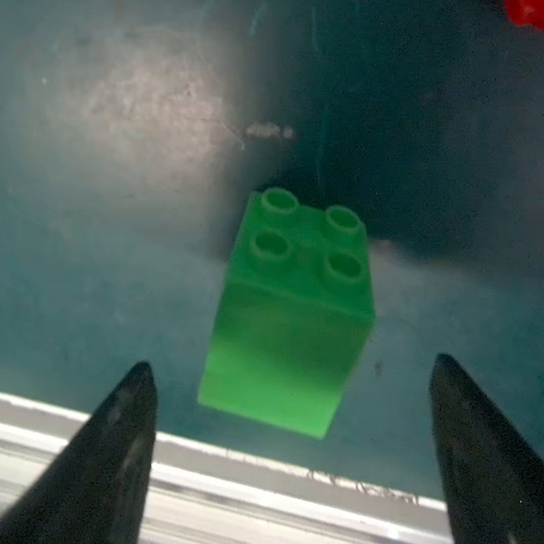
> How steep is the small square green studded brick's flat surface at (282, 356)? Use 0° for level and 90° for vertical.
0 degrees
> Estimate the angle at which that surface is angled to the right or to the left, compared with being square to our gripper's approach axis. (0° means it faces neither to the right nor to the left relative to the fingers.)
7 degrees left
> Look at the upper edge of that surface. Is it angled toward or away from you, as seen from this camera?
toward
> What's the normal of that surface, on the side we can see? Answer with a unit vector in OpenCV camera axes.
[-0.13, 0.65, -0.75]
